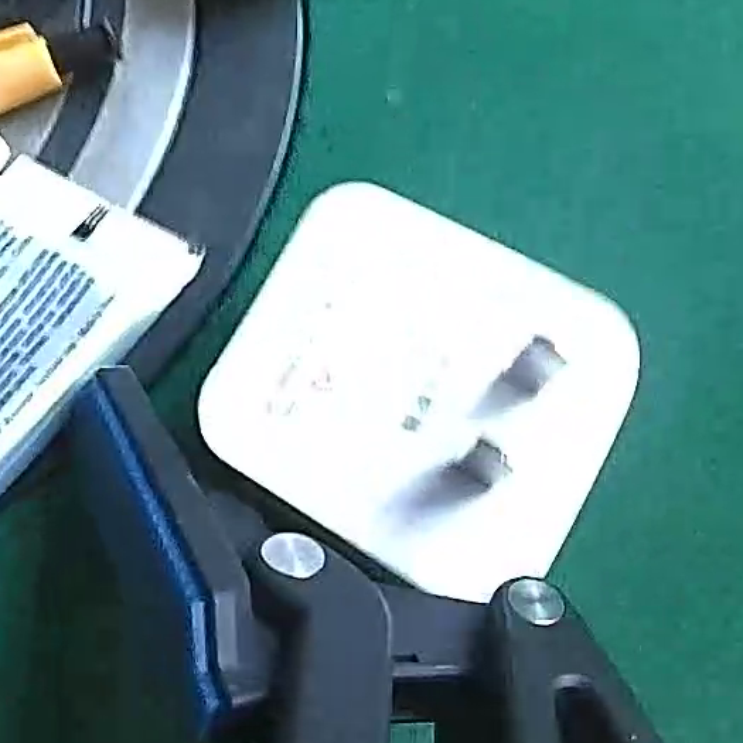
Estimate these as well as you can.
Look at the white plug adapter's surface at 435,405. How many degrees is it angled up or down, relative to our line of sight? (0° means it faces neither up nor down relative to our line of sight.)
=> Up by 12°
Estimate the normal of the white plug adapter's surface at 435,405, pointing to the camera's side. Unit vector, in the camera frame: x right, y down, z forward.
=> [0.02, -0.25, -0.97]
